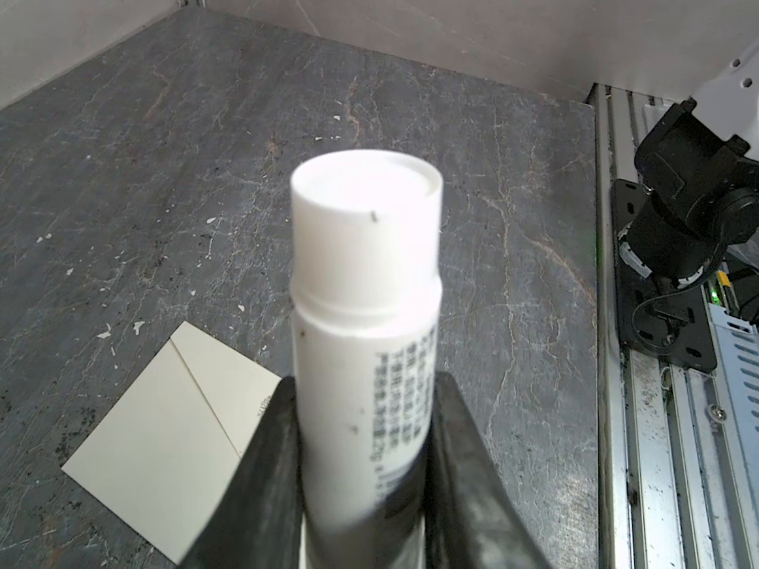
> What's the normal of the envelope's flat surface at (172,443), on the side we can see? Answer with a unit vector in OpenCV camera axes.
(0.07, -0.55, -0.83)
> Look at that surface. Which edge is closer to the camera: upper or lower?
lower
